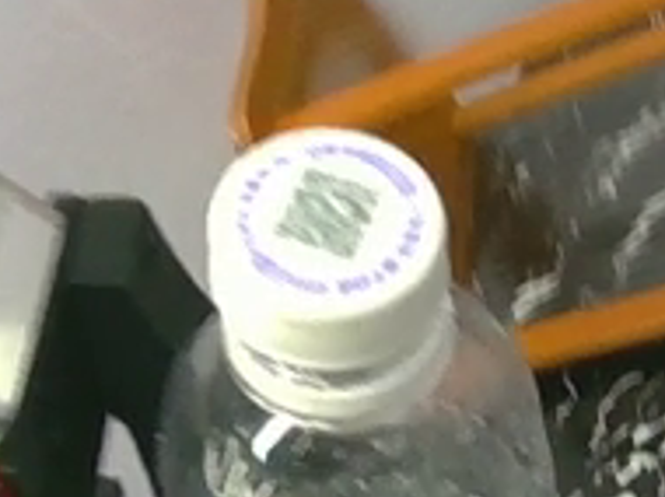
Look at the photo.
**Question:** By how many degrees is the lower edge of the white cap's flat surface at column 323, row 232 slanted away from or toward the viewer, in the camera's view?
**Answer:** 29 degrees toward the viewer

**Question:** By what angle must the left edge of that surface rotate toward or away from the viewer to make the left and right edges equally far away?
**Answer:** Turn it 4 degrees away from the viewer

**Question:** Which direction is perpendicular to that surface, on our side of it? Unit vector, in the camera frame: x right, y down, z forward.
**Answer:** x=0.07, y=-0.48, z=-0.88

